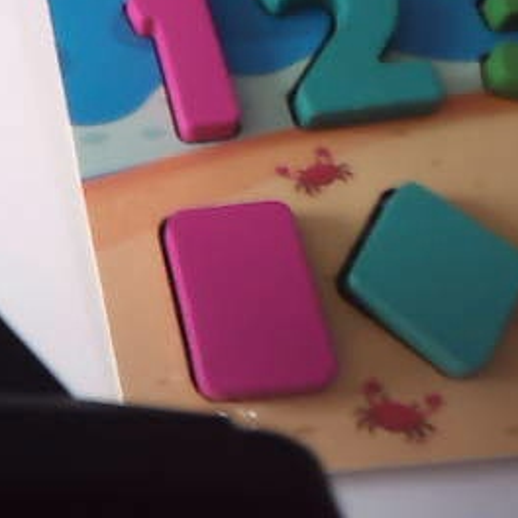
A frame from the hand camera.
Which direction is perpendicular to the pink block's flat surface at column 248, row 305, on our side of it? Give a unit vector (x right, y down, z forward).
x=0.14, y=-0.29, z=-0.95
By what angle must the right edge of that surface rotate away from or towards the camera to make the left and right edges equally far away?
turn it 8 degrees towards the camera
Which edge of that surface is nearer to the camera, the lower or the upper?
lower
